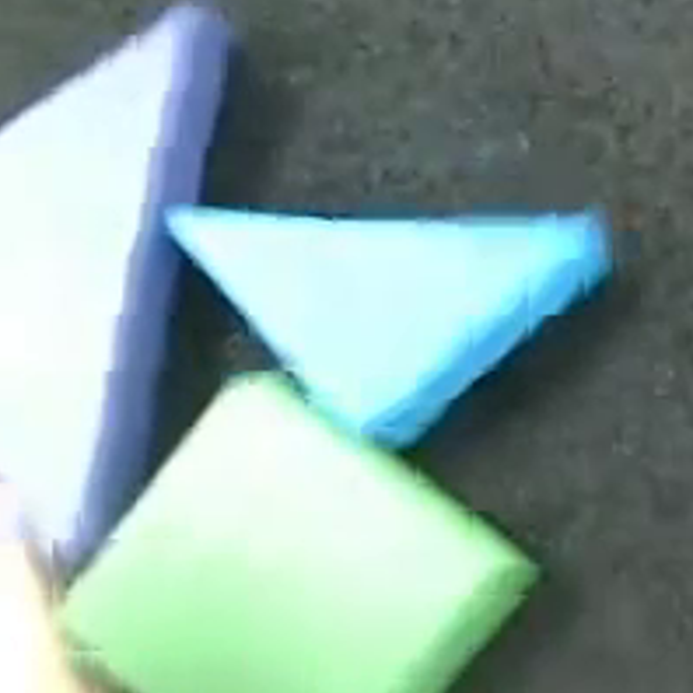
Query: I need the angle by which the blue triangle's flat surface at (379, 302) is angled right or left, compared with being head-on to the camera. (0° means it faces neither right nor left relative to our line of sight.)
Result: 26 degrees left
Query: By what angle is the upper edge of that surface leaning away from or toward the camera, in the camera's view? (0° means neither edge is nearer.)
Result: 19 degrees away from the camera
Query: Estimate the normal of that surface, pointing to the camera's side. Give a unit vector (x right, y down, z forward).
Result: (-0.43, -0.28, -0.86)
